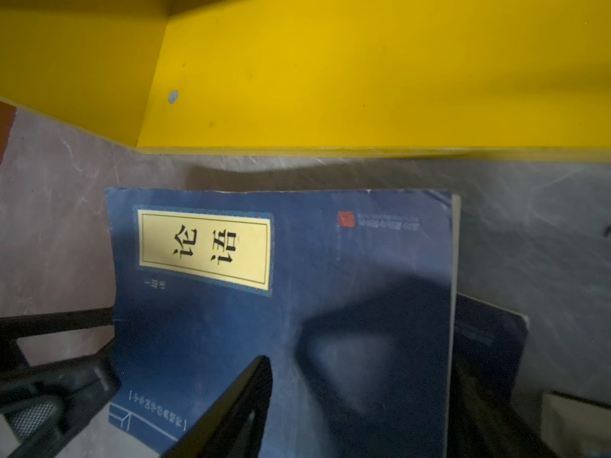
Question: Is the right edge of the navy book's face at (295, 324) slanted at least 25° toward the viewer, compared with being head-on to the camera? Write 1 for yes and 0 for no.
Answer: 1

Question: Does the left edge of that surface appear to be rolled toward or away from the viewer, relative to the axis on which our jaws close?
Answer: Away from the viewer

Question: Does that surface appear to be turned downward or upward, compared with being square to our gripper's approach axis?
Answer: Upward

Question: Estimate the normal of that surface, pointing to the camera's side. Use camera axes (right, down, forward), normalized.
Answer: (-0.58, -0.02, -0.81)

